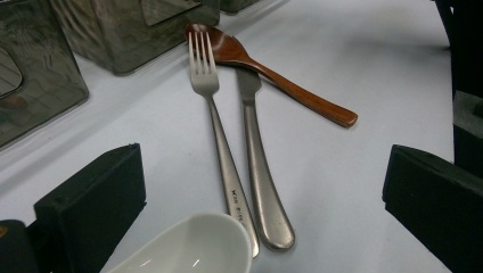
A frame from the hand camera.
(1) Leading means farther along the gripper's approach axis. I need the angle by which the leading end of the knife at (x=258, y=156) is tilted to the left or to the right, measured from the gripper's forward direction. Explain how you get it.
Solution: Ends: upper (x=242, y=66); lower (x=275, y=251)
Axis, lower to upper (right, down, forward): x=-0.10, y=-0.75, z=0.66
Fingers: x=0.00, y=-0.30, z=0.95
Result: 7° left
